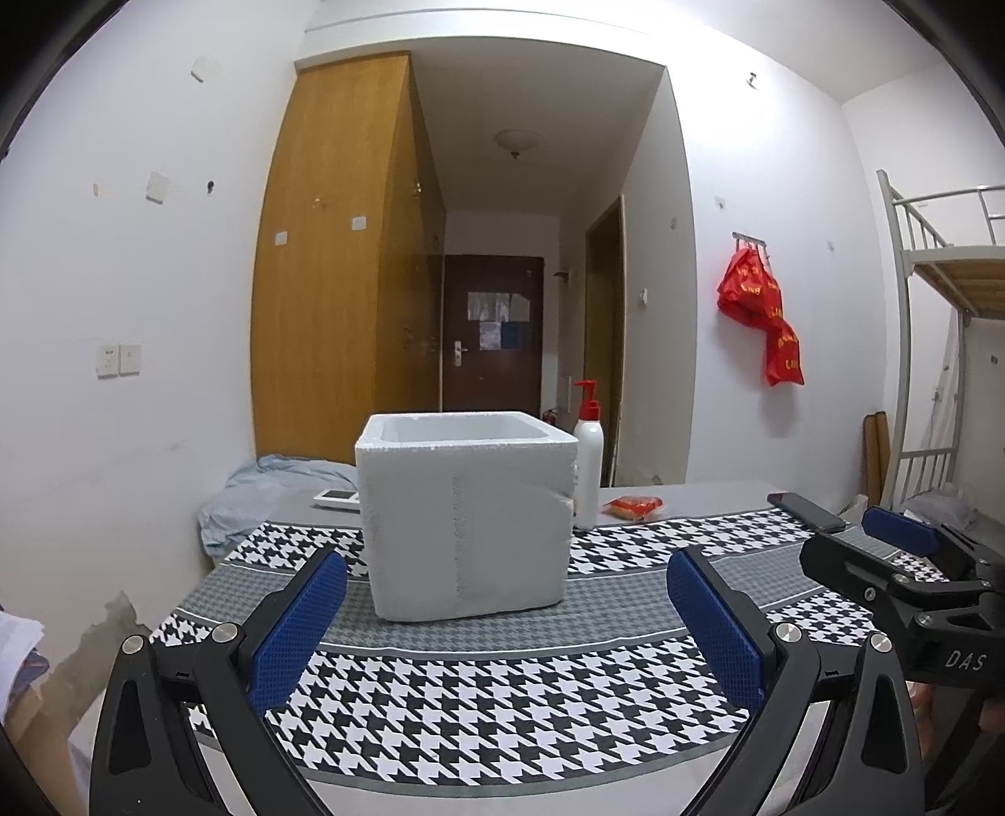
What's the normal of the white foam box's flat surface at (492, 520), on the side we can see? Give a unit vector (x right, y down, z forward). x=0.28, y=0.12, z=-0.95
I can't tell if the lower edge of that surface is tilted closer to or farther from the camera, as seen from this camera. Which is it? Farther
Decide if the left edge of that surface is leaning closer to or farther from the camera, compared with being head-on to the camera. Closer
